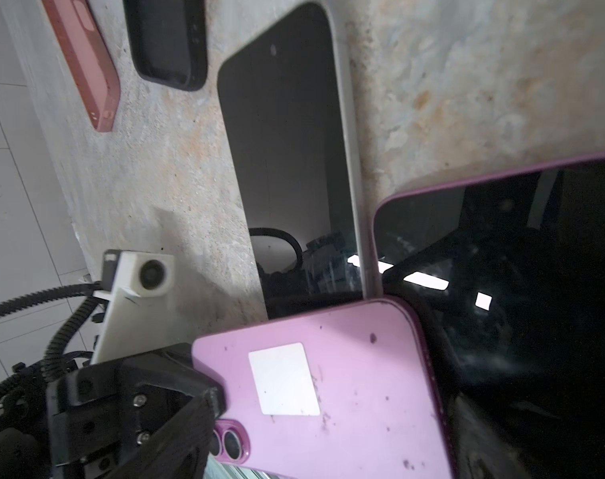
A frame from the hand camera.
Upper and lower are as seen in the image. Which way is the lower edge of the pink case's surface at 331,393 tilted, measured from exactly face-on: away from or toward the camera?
Away
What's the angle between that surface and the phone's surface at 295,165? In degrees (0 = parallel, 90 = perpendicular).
12 deg
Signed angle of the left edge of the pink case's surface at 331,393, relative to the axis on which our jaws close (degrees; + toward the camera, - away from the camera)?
-35
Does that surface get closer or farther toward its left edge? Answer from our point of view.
Farther
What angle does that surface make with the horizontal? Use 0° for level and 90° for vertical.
12 deg
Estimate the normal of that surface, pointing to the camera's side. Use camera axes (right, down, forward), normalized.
x=-0.63, y=0.09, z=-0.77
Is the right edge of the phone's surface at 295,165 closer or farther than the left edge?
Closer
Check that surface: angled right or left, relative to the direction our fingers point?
Left
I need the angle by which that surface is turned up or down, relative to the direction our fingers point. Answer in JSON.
{"direction": "up", "degrees": 3}
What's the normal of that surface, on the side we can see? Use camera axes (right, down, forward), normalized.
x=-0.69, y=0.27, z=-0.67
